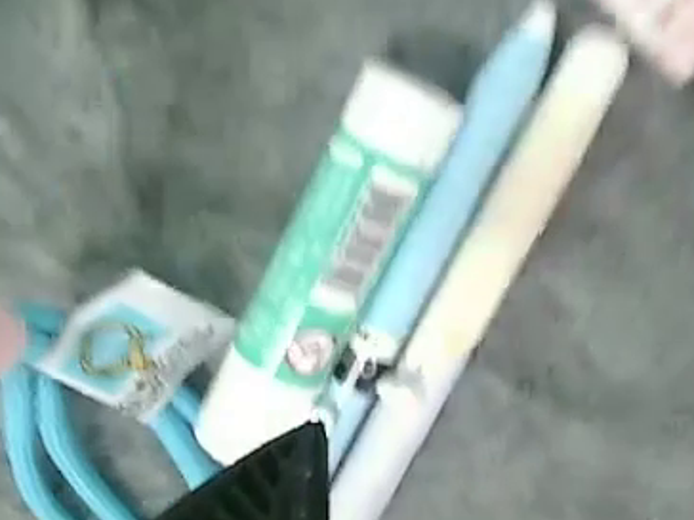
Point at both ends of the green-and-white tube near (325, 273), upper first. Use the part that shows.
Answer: (422, 79) and (228, 466)
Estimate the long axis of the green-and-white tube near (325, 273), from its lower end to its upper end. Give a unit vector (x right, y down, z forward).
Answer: x=0.44, y=-0.88, z=-0.18
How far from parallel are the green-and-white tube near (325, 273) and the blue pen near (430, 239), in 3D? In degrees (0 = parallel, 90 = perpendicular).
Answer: 3 degrees
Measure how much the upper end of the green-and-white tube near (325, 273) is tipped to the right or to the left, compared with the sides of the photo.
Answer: to the right by 27 degrees
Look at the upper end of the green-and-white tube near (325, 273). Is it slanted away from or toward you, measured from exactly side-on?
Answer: toward me
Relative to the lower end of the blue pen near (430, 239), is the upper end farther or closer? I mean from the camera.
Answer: closer
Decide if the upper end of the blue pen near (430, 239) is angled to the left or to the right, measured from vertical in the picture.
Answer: to the right
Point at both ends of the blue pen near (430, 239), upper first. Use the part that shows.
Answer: (552, 3) and (315, 462)
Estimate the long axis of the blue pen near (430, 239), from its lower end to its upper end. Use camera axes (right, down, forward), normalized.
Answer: x=0.43, y=-0.87, z=-0.23
